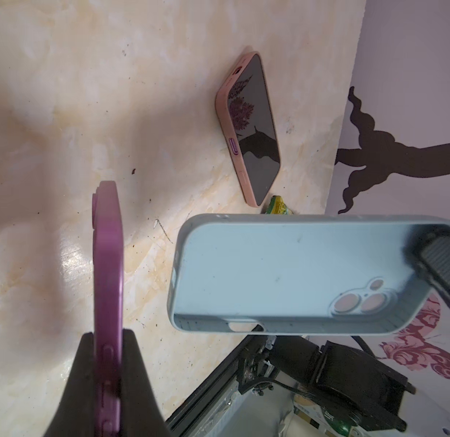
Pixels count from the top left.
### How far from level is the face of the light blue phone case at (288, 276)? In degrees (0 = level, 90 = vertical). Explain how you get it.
Normal (right, down, forward): (0.40, 0.46, -0.79)
Up: (0.87, 0.22, -0.44)
Result: 37 degrees

